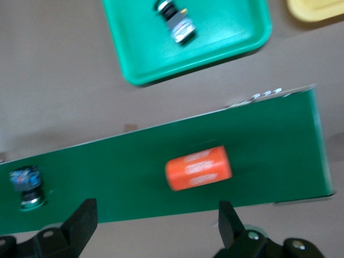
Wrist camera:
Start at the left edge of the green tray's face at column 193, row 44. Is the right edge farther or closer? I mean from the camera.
Closer.
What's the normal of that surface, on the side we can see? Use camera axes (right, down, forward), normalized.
[-0.24, 0.14, -0.96]
